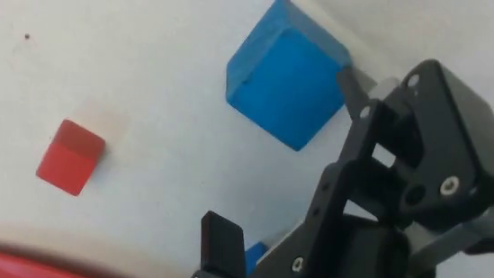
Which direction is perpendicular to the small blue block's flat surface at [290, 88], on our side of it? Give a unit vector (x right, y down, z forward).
x=-0.01, y=0.49, z=-0.87

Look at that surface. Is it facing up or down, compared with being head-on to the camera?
Down

